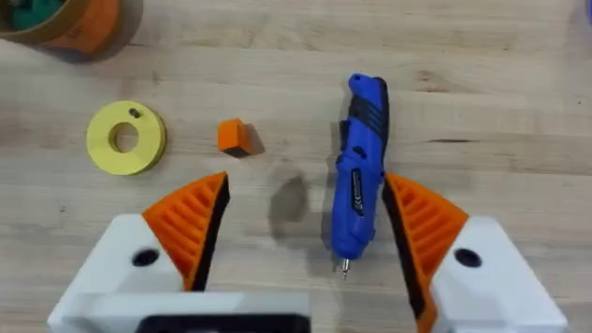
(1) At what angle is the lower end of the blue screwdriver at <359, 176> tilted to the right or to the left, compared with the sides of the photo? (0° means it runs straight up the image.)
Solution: 8 degrees left
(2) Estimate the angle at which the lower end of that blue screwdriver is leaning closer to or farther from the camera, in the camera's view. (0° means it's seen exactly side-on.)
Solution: 5 degrees closer
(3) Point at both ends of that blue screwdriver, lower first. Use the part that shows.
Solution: <345, 279> and <372, 75>
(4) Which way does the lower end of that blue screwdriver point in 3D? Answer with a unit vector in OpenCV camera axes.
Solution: [-0.15, 0.99, -0.08]
